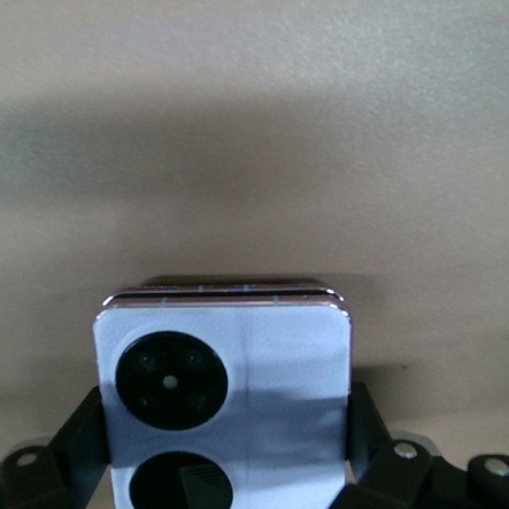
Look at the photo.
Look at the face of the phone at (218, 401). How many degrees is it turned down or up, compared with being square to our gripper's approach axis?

5° down.

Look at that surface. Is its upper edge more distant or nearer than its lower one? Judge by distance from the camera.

Nearer.

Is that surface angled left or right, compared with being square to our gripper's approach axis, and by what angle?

1° right.

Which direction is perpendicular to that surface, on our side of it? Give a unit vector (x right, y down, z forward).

[0.01, 0.24, -0.97]

